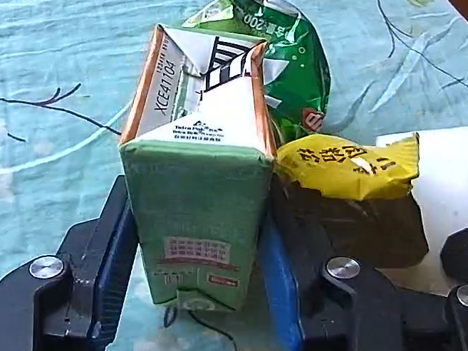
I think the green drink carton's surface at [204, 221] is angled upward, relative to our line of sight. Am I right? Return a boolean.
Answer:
False
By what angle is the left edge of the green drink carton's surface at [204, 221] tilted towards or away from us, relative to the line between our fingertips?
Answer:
6 degrees away
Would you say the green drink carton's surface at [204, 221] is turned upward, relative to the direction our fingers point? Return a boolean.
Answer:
False
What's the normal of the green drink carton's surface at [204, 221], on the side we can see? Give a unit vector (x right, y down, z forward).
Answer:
x=-0.03, y=0.75, z=-0.66
